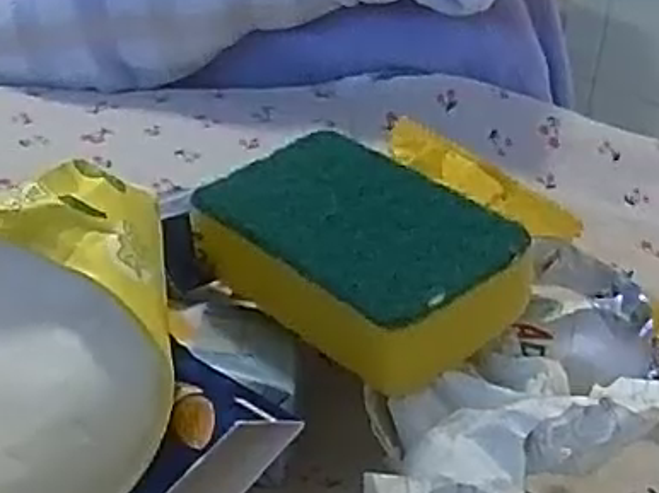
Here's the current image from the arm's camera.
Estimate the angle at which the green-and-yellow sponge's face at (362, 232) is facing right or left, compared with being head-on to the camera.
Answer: 0°
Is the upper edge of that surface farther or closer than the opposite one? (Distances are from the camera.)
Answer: farther
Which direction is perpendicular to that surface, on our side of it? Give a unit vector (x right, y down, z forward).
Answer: x=-0.02, y=-0.81, z=-0.59
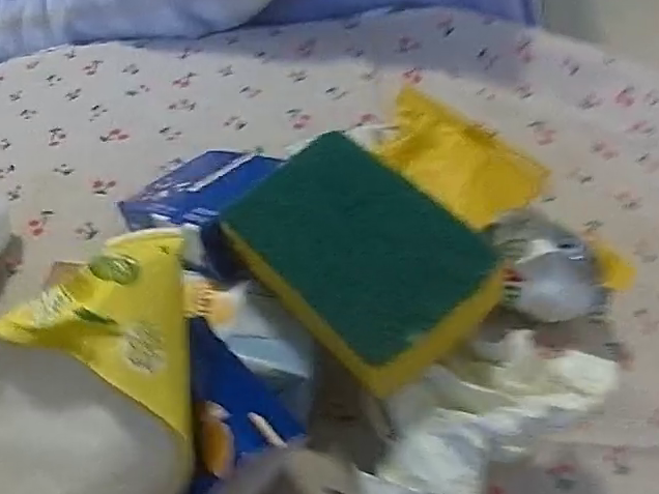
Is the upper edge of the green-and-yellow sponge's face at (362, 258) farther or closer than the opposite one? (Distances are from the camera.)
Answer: farther
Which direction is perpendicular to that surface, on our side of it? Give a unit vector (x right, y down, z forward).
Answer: x=-0.14, y=-0.57, z=-0.81
